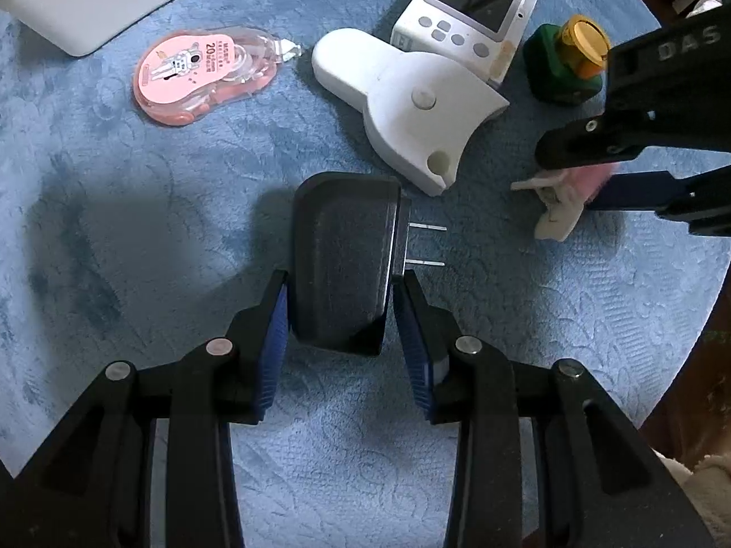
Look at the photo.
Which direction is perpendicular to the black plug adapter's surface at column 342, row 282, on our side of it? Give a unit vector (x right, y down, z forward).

(-0.03, 0.28, -0.96)

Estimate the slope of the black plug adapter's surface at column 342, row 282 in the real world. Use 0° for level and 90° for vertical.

15°.

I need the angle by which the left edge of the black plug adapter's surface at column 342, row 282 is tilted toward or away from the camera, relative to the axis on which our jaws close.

6° away from the camera.

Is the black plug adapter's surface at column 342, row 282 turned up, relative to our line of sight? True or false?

False.

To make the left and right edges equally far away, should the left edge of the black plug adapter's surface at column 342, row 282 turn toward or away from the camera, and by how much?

Turn it 6° toward the camera.

